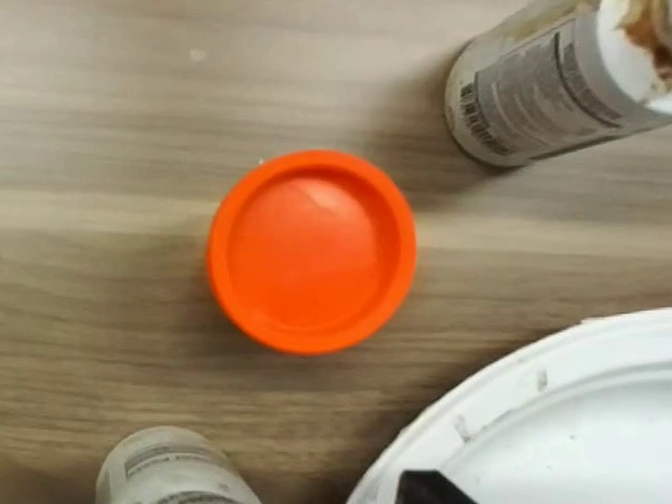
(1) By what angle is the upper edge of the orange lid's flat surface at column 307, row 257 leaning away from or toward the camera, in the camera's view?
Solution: 2 degrees away from the camera.
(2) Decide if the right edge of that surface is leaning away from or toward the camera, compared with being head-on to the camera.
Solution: Away from the camera.
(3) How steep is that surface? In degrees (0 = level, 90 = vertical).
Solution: 1 degree.
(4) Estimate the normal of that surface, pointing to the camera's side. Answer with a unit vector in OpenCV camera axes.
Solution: (0.30, -0.04, -0.95)
